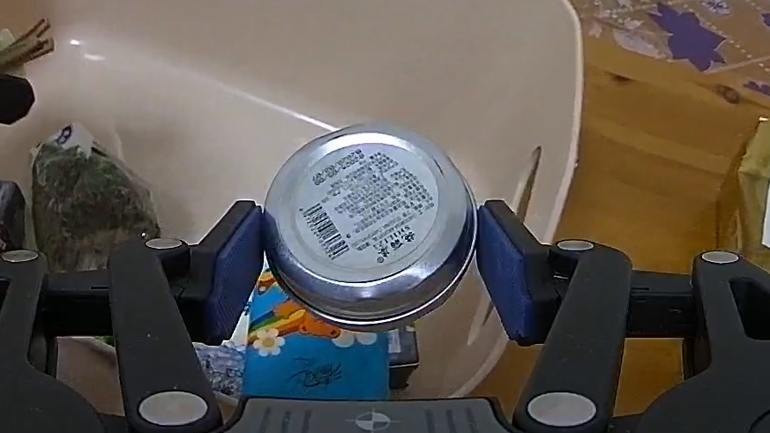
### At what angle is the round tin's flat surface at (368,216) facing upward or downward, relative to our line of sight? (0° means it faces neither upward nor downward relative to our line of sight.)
Up by 28 deg.

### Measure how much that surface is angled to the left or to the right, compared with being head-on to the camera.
Left by 7 deg.

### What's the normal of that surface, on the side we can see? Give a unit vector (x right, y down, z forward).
[-0.09, -0.47, -0.88]

